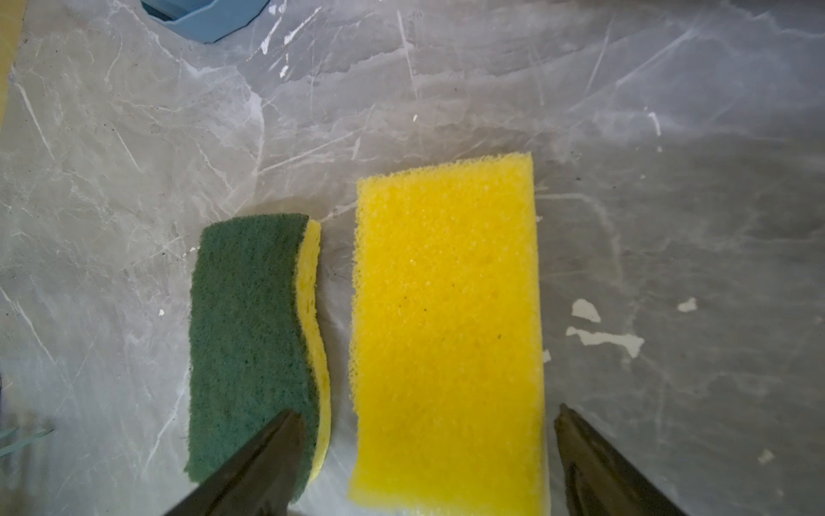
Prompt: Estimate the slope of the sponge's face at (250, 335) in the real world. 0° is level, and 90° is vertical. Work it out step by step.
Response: Normal (right, down, forward): (-0.30, -0.15, -0.94)
Up: (-0.35, -0.14, -0.93)
Result: 3 deg.

